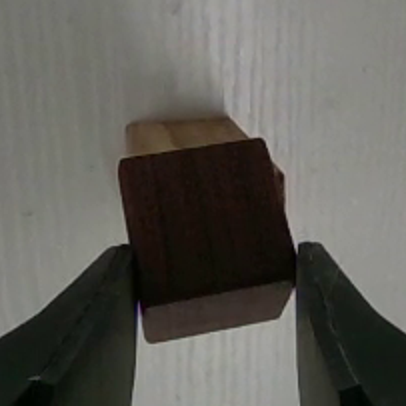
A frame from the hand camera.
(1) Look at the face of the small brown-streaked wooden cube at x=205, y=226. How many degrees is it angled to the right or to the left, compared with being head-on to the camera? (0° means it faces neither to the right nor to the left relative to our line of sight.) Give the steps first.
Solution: Normal (right, down, forward): x=0.03, y=-0.36, z=-0.93
Result: 2° to the right.
